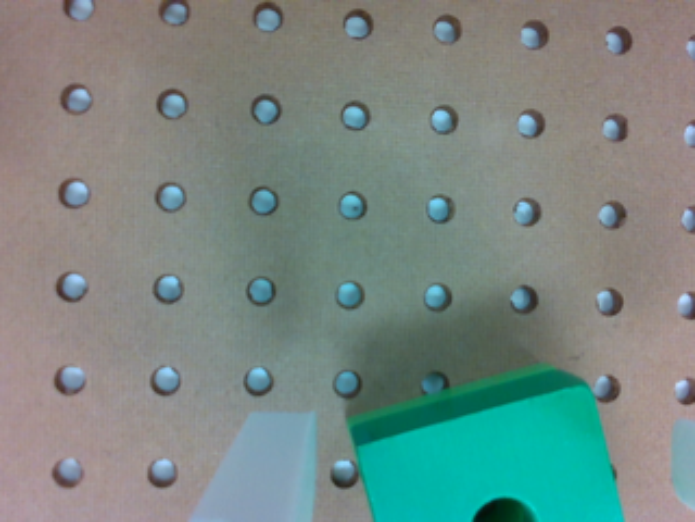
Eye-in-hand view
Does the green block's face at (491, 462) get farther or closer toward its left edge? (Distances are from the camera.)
closer
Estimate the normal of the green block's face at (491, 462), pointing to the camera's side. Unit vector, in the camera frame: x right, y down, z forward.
(0.07, 0.01, -1.00)
